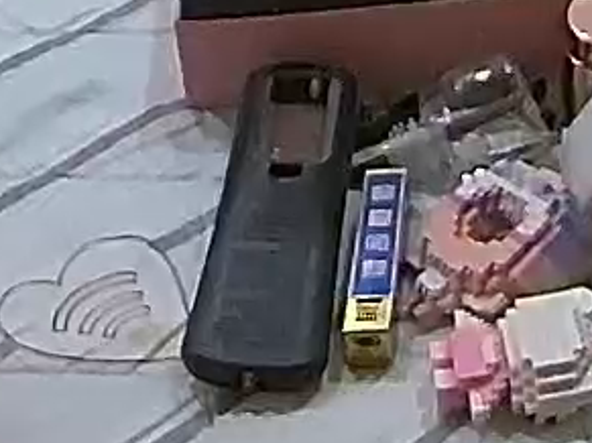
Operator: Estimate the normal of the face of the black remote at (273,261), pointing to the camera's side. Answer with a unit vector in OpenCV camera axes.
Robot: (-0.06, -0.60, -0.80)
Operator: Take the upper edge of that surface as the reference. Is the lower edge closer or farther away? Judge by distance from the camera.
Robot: Closer.
